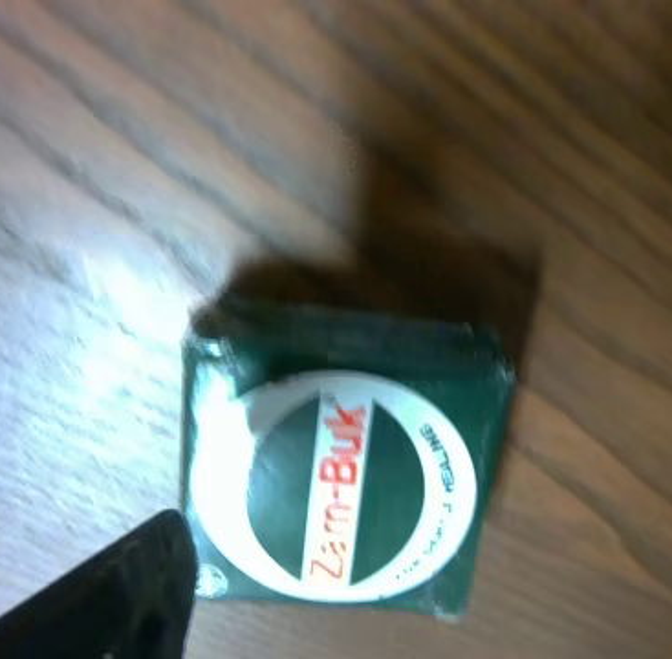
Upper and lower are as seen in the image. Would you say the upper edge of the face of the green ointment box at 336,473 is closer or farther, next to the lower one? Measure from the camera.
closer
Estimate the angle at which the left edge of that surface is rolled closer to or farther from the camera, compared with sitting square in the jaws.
closer by 8°
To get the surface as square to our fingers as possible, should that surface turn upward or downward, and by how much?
turn it down by 8°
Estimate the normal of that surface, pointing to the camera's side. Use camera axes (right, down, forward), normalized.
[-0.04, 0.29, -0.96]
